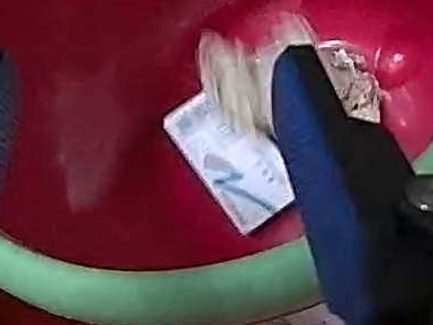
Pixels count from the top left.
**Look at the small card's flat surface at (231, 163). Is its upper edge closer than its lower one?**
no

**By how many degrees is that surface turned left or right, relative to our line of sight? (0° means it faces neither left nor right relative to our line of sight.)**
8° left

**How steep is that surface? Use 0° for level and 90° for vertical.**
5°

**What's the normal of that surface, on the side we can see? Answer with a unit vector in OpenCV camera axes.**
[-0.15, -0.30, -0.94]

